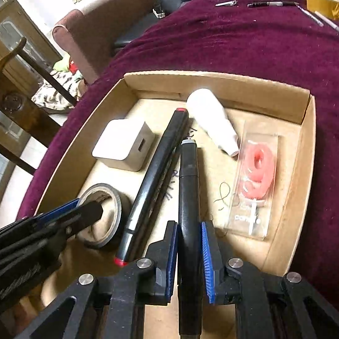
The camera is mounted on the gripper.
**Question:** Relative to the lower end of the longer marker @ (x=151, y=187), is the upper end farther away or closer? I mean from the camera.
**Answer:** farther away

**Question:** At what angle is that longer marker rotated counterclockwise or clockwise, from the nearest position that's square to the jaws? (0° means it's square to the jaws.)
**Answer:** clockwise by 22 degrees

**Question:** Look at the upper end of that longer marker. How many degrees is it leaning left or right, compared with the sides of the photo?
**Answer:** right by 22 degrees

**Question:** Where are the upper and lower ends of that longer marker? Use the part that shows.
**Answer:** (x=184, y=108) and (x=122, y=266)

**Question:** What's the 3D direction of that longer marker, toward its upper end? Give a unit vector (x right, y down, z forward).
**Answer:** (0.34, -0.88, 0.32)

